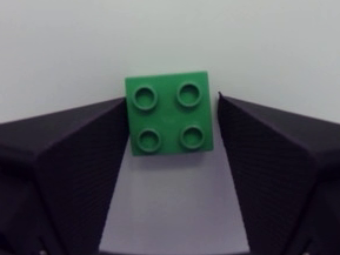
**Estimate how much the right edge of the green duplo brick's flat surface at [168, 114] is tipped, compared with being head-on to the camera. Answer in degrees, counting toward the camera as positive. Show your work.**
Normal (right, down, forward): (-0.03, 0.17, -0.98)
Result: 2

